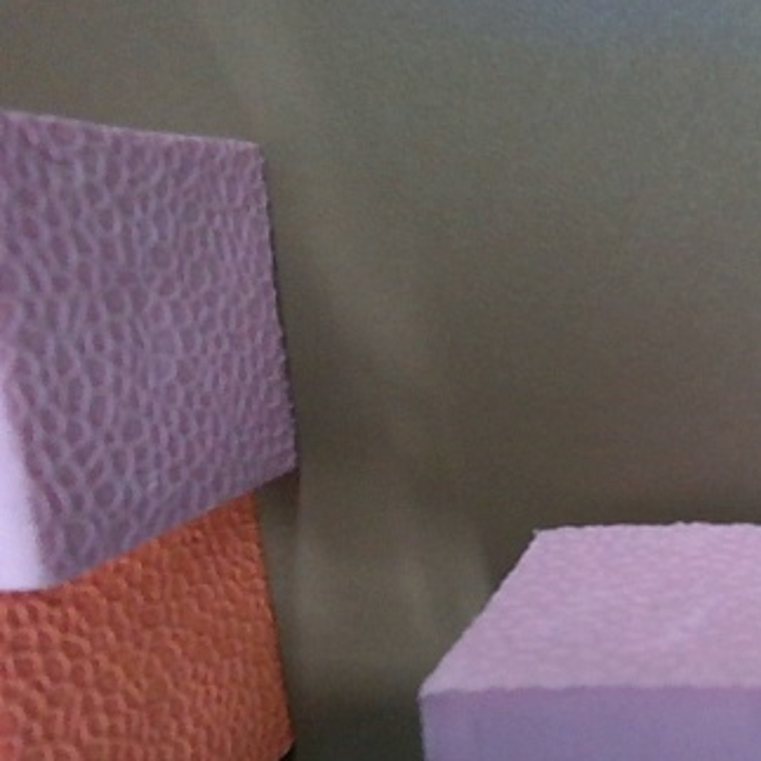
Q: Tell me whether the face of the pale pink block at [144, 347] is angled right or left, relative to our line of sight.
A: right
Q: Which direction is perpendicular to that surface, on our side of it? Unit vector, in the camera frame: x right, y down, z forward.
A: x=0.90, y=-0.01, z=-0.44
